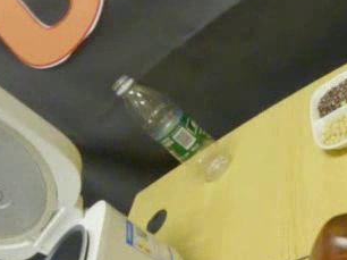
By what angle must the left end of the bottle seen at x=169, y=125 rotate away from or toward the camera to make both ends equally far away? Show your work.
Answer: Ends: left x=117, y=80; right x=224, y=170
Axis, right to left (right, down, forward): (-0.74, -0.67, -0.08)
Result: turn it away from the camera by 4 degrees
